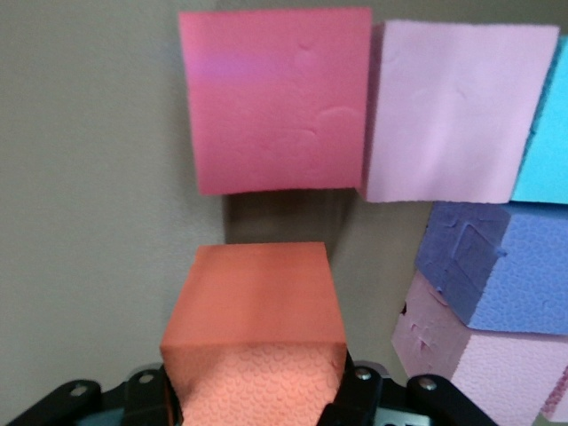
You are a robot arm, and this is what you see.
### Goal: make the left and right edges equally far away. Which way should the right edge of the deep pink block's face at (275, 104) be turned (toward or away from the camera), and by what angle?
turn it toward the camera by 3 degrees

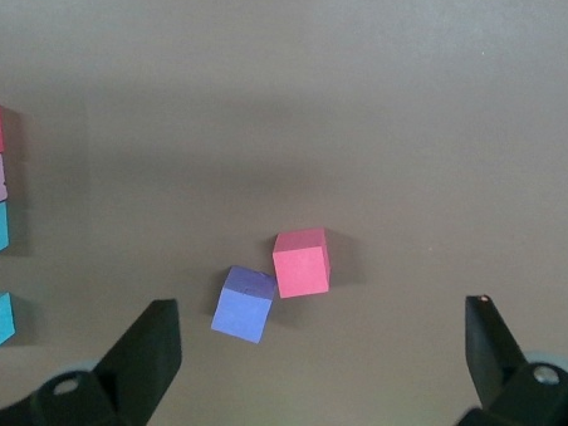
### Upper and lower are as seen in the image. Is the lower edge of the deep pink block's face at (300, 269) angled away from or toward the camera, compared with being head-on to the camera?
away

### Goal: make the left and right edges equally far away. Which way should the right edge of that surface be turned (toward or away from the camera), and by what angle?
turn it away from the camera by 6 degrees

